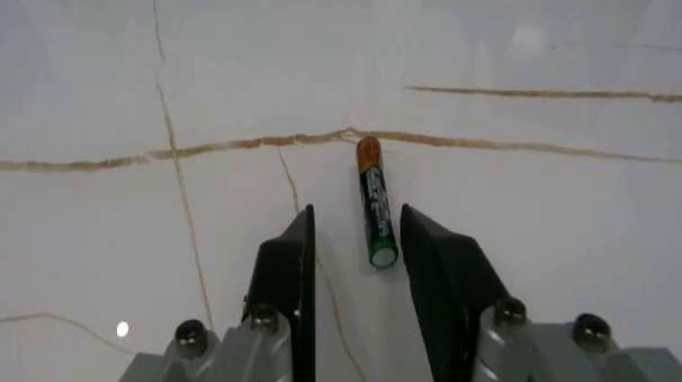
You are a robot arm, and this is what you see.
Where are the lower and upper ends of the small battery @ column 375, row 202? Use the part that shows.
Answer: column 385, row 267 and column 366, row 136
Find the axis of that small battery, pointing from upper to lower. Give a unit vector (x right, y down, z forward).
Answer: (0.09, 0.72, -0.69)
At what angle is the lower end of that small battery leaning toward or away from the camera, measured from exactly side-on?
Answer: toward by 42°
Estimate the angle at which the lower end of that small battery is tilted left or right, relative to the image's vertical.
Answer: right by 8°
